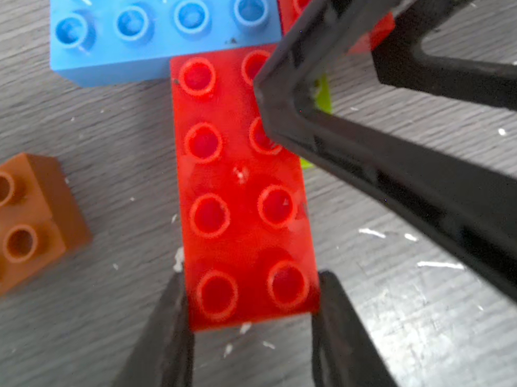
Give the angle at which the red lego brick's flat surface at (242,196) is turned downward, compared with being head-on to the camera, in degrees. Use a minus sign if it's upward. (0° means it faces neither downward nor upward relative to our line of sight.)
0
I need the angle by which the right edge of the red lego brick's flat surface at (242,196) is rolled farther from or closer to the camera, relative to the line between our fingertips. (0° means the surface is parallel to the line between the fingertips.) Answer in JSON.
{"direction": "farther", "degrees": 2}
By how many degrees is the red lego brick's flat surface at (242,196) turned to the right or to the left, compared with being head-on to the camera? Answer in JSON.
{"direction": "right", "degrees": 1}
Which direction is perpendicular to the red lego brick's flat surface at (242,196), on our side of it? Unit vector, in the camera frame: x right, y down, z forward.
x=0.07, y=-0.02, z=-1.00
